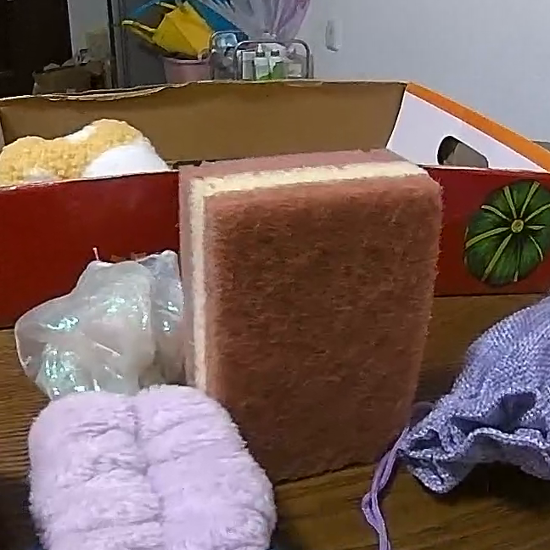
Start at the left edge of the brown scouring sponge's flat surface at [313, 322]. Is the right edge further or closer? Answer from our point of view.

further

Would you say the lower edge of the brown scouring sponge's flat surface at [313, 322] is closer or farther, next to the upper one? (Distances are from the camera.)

farther

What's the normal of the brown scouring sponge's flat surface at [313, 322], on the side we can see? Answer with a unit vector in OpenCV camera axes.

(0.39, 0.41, -0.82)

